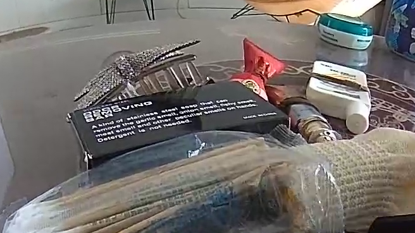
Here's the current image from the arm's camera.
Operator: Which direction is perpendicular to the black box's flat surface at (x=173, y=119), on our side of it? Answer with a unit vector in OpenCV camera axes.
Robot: [0.03, -0.88, -0.47]
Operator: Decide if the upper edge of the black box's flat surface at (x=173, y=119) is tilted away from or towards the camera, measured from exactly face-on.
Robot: Away.
